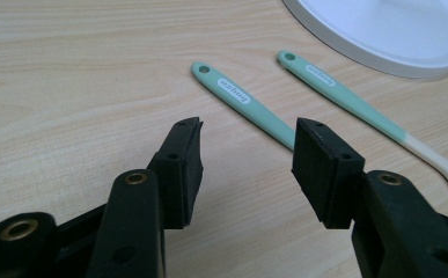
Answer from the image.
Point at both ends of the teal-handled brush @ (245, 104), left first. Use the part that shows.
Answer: (192, 63) and (296, 144)
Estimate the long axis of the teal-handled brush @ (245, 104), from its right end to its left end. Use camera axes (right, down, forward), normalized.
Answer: (-0.77, -0.62, 0.17)
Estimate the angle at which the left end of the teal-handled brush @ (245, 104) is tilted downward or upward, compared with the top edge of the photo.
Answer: up by 38 degrees
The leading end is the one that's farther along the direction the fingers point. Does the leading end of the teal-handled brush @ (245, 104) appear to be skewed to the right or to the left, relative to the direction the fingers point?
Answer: left
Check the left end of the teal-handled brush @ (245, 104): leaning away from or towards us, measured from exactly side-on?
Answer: away
